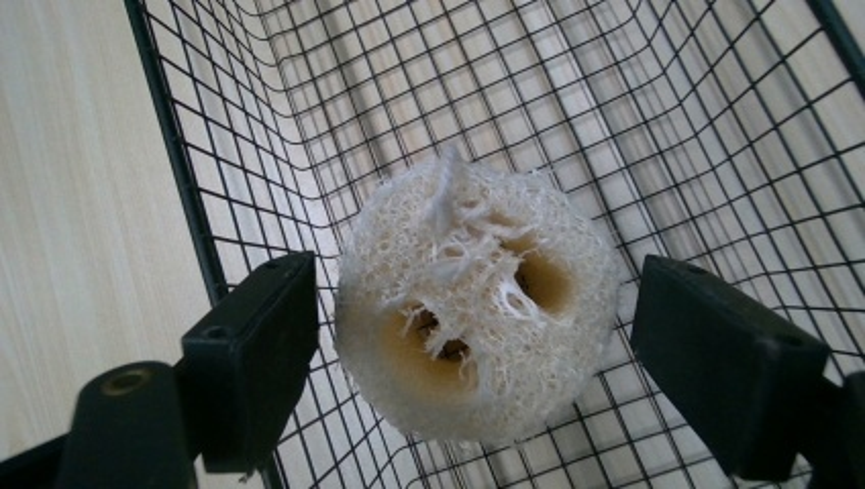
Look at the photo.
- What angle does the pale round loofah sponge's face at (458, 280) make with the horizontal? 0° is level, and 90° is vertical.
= 15 degrees
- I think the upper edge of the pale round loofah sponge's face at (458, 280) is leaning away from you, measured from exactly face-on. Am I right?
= no
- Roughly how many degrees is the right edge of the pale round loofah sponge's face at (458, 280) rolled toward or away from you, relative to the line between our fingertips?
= toward by 3 degrees
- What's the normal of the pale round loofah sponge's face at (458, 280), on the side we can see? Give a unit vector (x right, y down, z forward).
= (-0.04, 0.14, -0.99)
